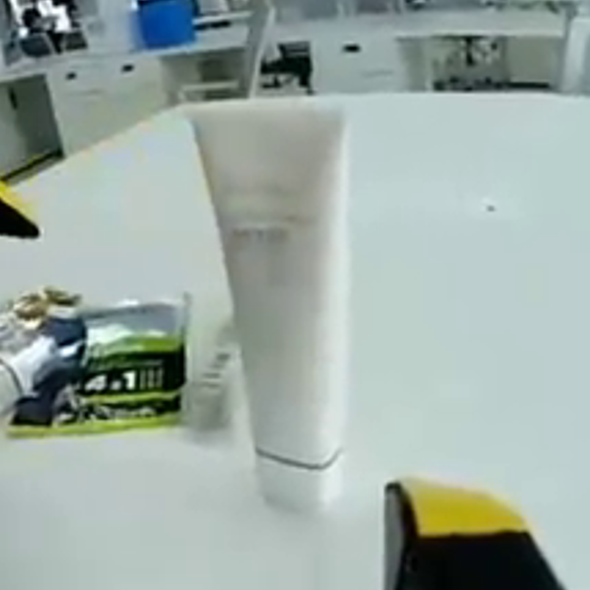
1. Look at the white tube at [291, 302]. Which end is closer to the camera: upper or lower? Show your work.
Ends: upper [264, 96]; lower [303, 510]
Axis, lower to upper (right, down, forward): x=-0.09, y=-0.90, z=-0.43
Result: the upper end
